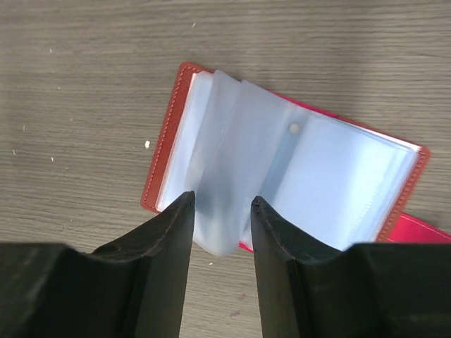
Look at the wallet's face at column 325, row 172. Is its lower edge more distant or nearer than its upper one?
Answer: More distant.
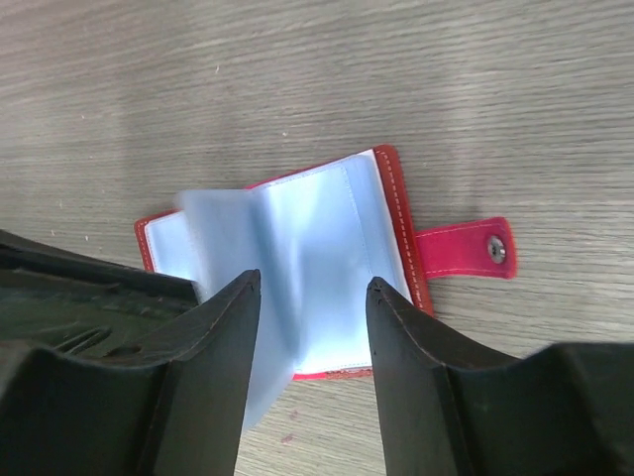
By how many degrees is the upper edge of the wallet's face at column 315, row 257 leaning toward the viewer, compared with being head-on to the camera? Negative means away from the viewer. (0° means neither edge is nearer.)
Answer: 9
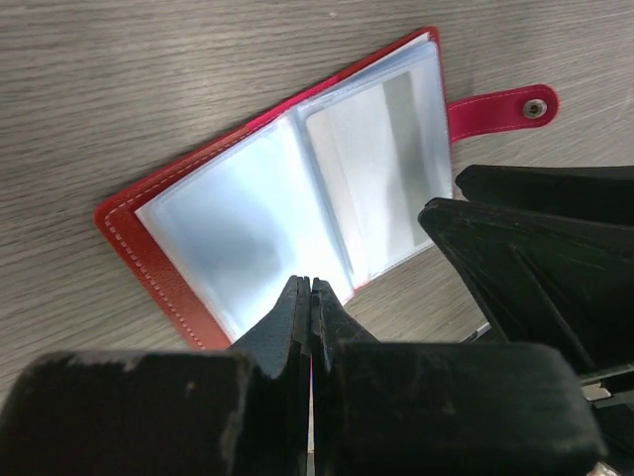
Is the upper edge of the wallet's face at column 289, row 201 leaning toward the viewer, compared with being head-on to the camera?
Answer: Yes.
